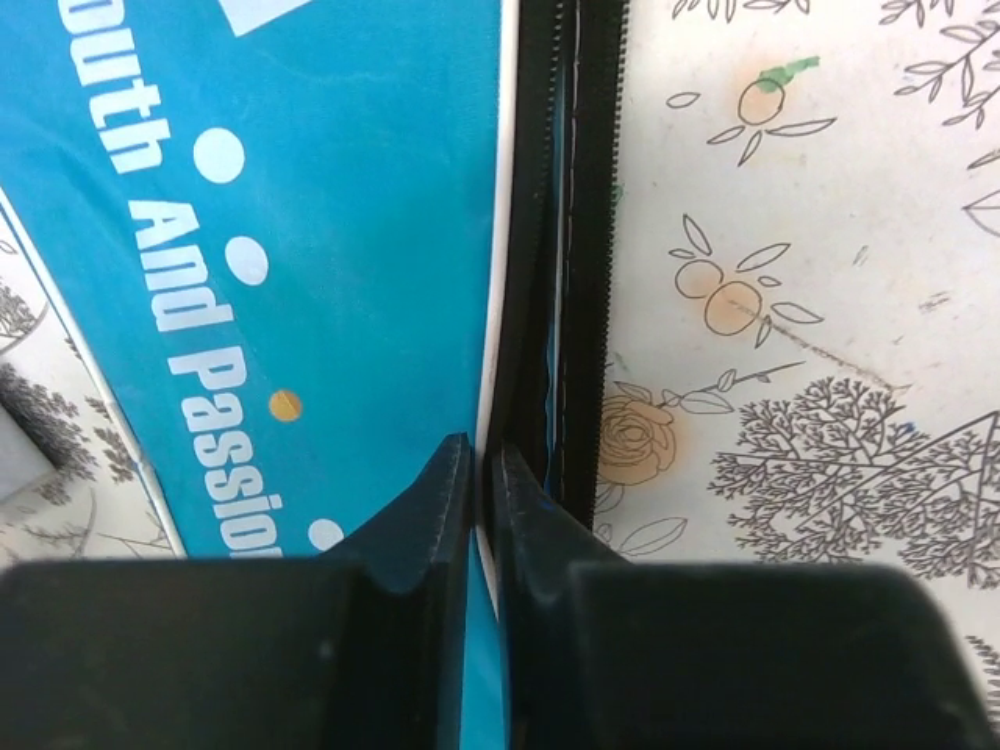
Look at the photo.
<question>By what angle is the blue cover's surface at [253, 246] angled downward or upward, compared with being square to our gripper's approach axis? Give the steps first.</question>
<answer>Normal (right, down, forward): x=-0.13, y=0.37, z=-0.92
Fingers: x=-0.01, y=-0.76, z=0.65
Result: up by 28 degrees</answer>
